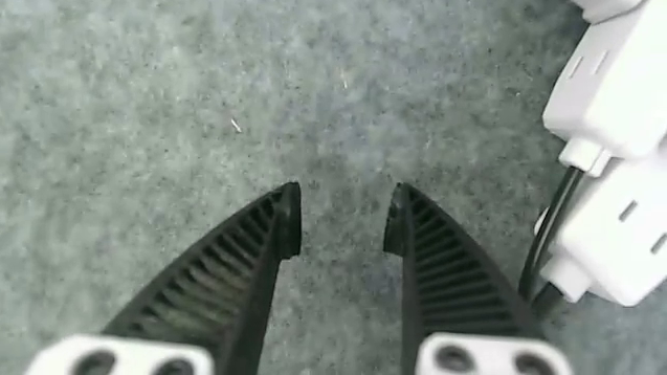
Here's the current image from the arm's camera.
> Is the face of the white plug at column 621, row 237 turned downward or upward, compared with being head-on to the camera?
downward
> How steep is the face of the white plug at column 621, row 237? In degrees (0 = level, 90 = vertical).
4°
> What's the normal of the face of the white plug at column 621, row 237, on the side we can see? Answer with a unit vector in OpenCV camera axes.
(-0.01, 0.08, -1.00)
